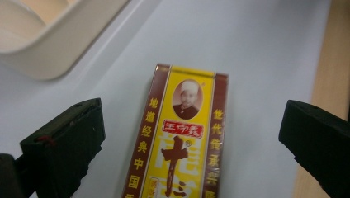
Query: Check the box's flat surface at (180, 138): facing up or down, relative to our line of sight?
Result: up
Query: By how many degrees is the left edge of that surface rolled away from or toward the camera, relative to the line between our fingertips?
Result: 0°
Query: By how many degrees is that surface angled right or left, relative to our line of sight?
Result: 2° right
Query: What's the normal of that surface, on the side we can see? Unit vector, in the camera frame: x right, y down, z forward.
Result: (0.01, -0.41, -0.91)
